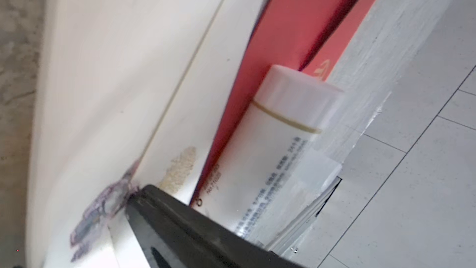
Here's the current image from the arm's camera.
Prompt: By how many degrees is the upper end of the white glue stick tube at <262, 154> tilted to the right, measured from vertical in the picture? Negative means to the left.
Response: 31

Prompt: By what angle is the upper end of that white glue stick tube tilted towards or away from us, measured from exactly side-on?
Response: towards us by 22 degrees

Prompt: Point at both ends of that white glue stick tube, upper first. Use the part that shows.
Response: <310, 76> and <219, 226>

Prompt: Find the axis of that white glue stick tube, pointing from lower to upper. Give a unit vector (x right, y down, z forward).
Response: x=0.43, y=-0.83, z=-0.35

